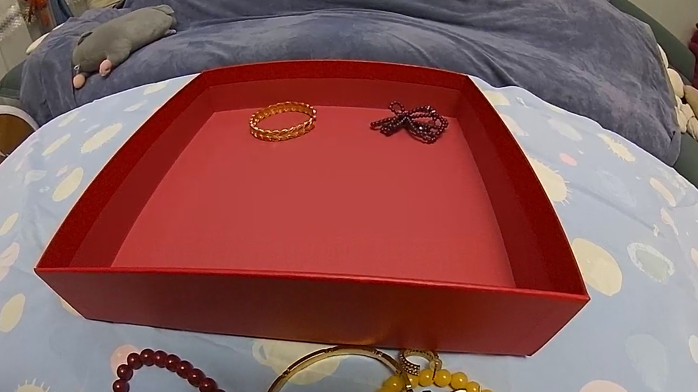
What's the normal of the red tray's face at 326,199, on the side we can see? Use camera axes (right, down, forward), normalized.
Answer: x=0.02, y=-0.77, z=-0.64
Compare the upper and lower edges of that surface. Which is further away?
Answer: the upper edge
